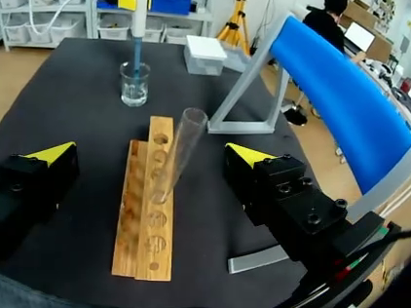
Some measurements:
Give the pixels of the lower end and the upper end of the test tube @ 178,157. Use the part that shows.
155,203 and 199,109
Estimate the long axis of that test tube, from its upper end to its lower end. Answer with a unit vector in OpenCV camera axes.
[-0.36, 0.65, 0.67]
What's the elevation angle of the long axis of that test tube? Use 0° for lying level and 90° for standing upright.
80 deg
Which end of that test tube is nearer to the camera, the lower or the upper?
The upper end
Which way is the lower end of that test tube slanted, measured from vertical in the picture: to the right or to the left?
To the left
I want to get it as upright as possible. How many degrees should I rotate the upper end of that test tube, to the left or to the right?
Turn it 5 deg to the left
